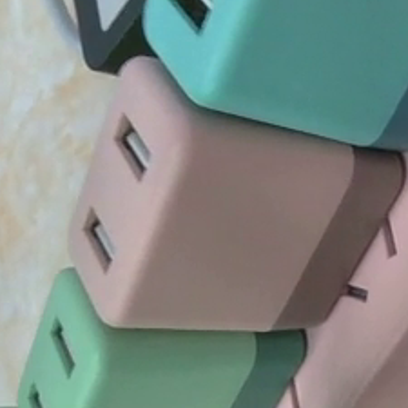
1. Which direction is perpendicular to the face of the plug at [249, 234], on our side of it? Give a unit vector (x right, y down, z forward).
(0.36, 0.56, -0.75)
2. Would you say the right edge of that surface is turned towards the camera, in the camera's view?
No.
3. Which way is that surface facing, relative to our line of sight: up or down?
Down.
